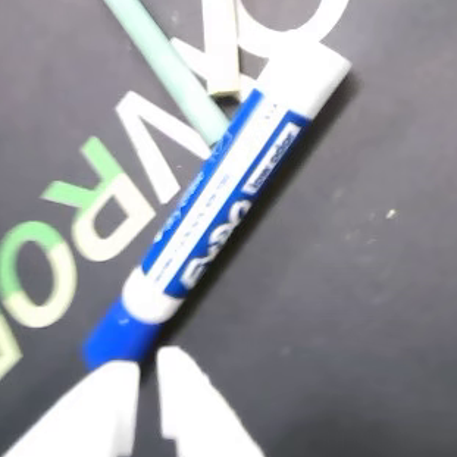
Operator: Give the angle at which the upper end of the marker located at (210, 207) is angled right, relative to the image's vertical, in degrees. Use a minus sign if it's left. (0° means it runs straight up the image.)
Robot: 34
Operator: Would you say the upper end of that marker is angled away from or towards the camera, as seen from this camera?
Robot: Towards
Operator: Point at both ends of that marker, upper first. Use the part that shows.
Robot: (321, 44) and (97, 374)
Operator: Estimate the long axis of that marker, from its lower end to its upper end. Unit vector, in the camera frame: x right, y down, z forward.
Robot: x=0.55, y=-0.77, z=-0.33
